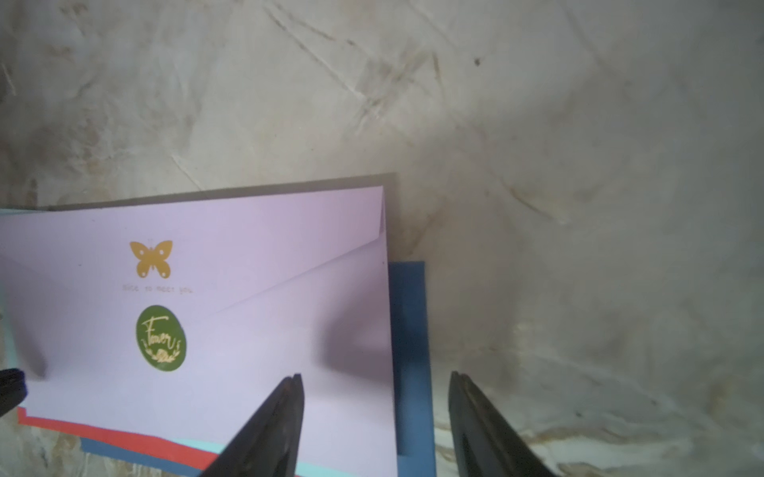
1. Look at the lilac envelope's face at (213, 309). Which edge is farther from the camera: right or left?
Left.
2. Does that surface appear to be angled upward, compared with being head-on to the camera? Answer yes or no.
No.
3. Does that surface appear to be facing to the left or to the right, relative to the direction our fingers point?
Left.
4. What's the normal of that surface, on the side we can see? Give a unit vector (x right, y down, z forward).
x=-0.21, y=0.15, z=-0.97
